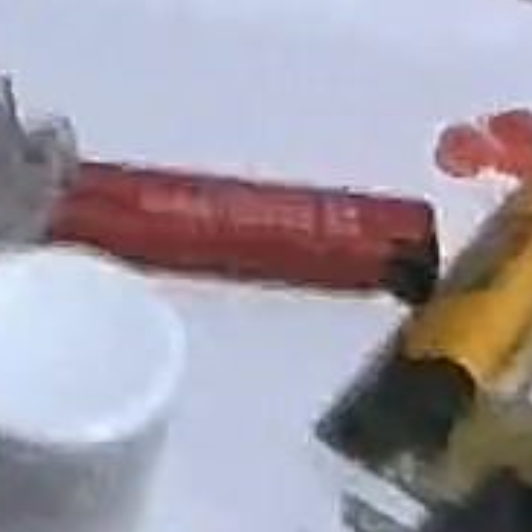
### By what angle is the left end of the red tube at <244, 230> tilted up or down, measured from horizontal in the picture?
up by 7°

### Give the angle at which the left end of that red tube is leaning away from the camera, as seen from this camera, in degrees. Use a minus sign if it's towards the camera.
-7

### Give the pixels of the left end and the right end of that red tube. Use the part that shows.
<50, 204> and <439, 254>

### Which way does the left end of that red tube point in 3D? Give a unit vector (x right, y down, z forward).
[-0.98, -0.13, -0.14]

